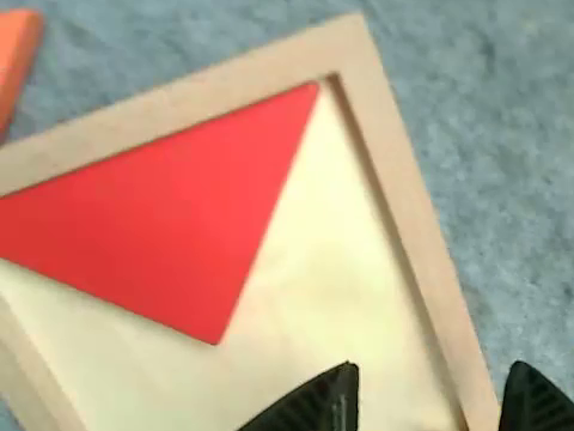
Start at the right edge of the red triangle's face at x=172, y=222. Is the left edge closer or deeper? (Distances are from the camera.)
Deeper
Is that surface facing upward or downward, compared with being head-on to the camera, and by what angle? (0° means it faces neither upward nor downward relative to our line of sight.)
13 degrees downward
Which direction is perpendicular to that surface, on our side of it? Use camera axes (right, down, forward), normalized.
x=-0.14, y=0.19, z=-0.97
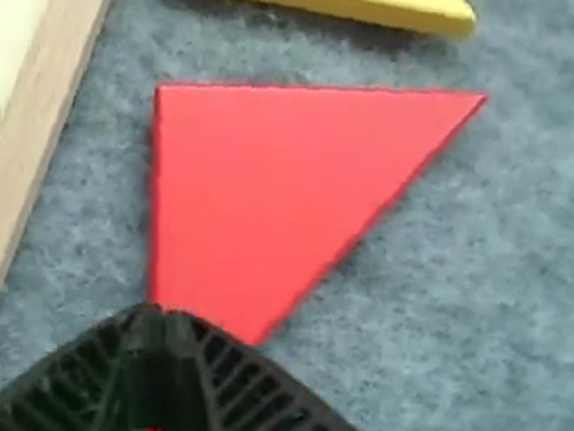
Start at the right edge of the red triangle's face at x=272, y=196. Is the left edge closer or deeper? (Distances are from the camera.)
Closer
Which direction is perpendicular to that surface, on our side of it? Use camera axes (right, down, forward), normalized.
x=0.20, y=-0.25, z=-0.95
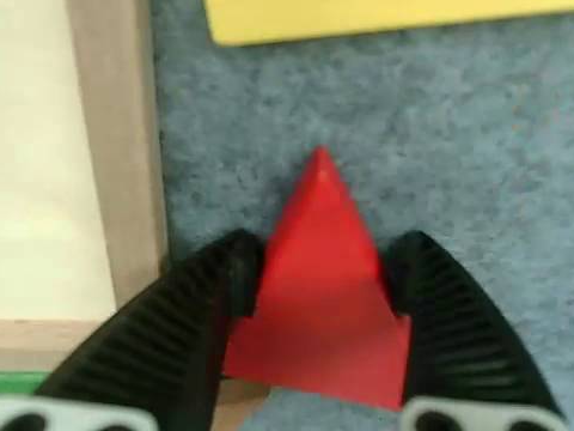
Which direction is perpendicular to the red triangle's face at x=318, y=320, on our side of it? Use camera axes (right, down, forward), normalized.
x=-0.04, y=0.64, z=-0.77
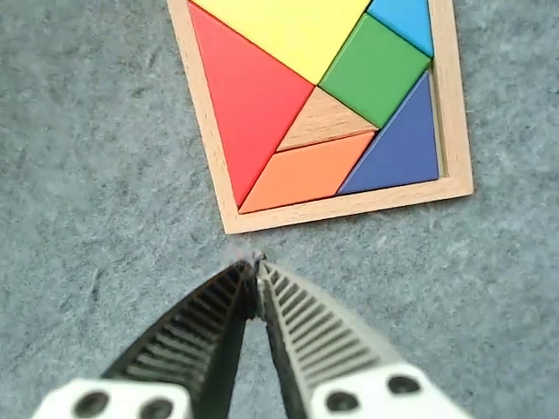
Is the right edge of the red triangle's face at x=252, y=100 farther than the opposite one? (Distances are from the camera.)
Nope
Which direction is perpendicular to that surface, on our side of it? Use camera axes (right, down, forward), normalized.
x=-0.14, y=0.24, z=-0.96
